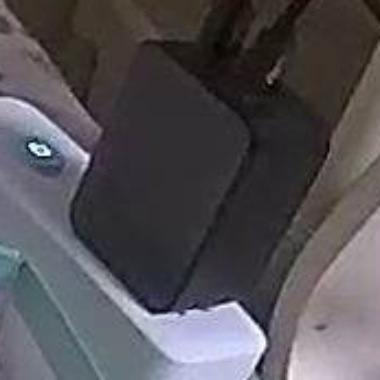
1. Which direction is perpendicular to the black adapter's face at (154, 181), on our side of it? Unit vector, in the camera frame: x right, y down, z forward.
(-0.60, 0.11, -0.79)
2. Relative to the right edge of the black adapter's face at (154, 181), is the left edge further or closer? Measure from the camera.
Further
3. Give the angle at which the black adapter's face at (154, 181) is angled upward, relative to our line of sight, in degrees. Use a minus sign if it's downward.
-8
